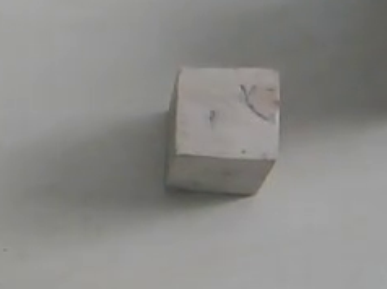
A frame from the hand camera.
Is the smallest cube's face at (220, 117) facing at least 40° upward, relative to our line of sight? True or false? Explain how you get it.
Normal (right, down, forward): (0.13, -0.41, -0.90)
Result: False.
